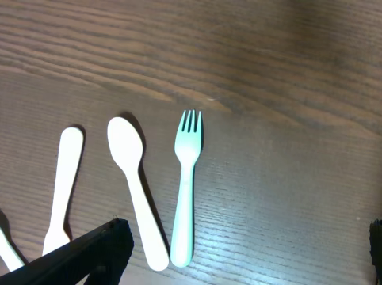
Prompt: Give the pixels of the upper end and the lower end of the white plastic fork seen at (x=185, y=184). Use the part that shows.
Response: (x=190, y=110) and (x=181, y=266)

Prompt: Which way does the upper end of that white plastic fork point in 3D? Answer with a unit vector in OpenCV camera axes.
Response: (0.06, -1.00, -0.05)

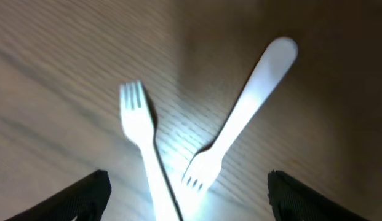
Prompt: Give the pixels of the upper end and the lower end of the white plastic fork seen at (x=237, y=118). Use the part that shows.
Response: (x=290, y=39) and (x=189, y=191)

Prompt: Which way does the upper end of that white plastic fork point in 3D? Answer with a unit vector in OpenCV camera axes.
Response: (0.49, -0.84, -0.23)

